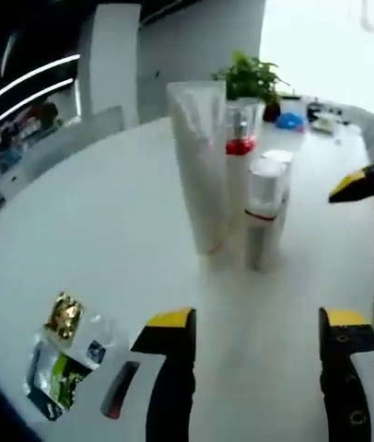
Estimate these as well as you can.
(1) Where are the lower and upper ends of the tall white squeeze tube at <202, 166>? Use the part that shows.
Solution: <213, 253> and <197, 79>
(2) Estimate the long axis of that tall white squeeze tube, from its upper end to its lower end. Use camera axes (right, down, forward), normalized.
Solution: x=0.18, y=0.79, z=0.59
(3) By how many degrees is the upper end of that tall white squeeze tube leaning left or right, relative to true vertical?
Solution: 1° left.
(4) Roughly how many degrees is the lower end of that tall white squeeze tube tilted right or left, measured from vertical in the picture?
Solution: 5° right.
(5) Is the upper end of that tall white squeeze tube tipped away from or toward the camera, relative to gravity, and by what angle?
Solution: 2° away.
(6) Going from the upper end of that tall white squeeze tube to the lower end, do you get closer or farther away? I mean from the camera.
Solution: Farther away.
